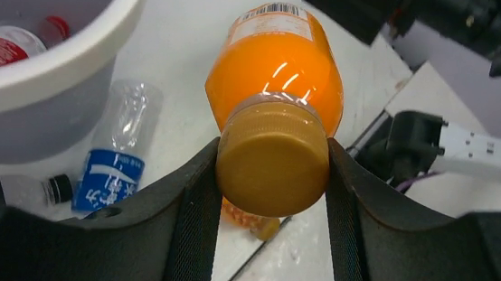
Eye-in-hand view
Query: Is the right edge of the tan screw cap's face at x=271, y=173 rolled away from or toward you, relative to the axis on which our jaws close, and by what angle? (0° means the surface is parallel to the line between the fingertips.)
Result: Toward by 1 degree.
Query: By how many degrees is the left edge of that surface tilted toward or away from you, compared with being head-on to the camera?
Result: Away by 4 degrees.
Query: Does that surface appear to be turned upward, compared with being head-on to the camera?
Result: No.
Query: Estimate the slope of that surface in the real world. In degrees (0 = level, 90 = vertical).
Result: 55 degrees.
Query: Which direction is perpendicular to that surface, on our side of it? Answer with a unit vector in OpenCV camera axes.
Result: x=-0.11, y=0.53, z=-0.84
